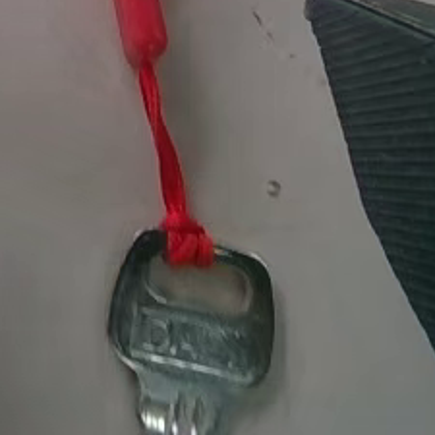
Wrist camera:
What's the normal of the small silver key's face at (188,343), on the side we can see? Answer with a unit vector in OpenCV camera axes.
x=0.32, y=-0.12, z=-0.94

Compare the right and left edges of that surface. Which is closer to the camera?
left

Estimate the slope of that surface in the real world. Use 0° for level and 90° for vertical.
2°

